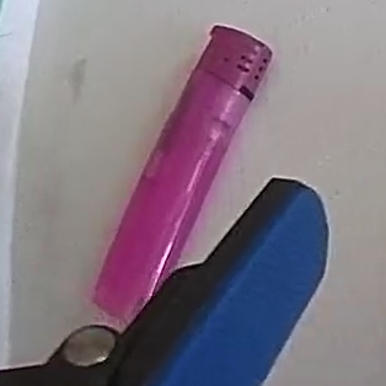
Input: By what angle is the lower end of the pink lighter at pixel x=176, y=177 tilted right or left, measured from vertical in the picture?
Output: 26 degrees left
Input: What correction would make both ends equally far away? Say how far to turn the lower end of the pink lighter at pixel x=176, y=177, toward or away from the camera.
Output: turn it 1 degree away from the camera
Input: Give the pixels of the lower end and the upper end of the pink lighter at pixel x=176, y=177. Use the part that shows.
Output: x=112, y=324 and x=251, y=34
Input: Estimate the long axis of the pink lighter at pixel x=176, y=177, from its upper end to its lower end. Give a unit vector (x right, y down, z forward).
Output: x=-0.46, y=0.89, z=-0.02
